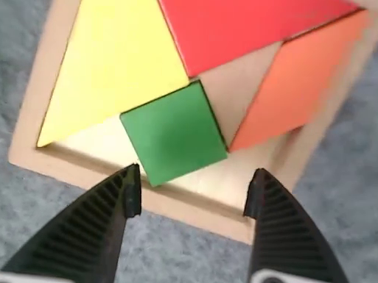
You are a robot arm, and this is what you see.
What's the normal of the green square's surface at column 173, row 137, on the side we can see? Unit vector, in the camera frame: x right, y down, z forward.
(0.07, 0.35, -0.94)
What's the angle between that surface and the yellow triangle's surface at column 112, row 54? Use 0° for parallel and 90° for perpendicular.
1°
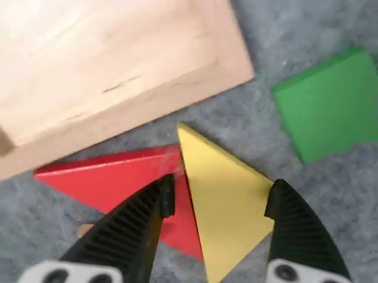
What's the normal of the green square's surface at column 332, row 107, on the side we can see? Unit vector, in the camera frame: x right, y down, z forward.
(-0.05, 0.44, -0.90)
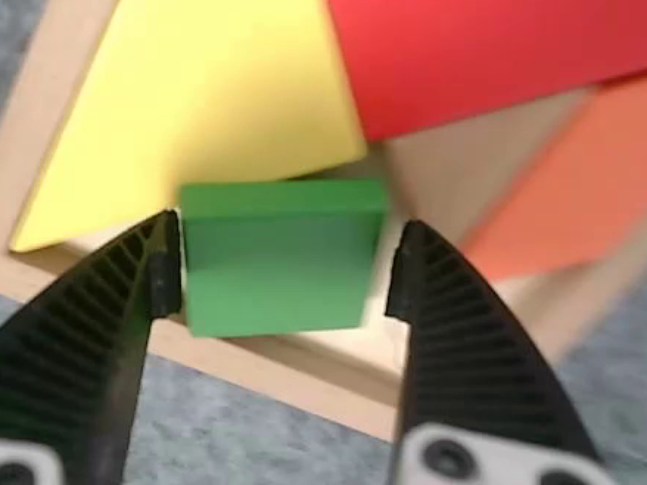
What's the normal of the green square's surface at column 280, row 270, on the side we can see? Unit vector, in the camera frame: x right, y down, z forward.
(0.12, 0.68, -0.73)
